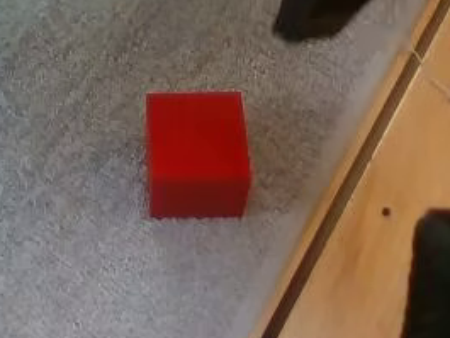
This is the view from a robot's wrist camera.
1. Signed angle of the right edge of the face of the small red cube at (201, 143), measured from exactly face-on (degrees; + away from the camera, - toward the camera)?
4
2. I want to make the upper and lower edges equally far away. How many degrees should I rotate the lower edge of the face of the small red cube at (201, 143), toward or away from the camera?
turn it away from the camera by 25 deg
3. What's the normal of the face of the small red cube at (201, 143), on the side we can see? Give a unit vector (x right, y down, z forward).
[0.09, -0.39, -0.91]
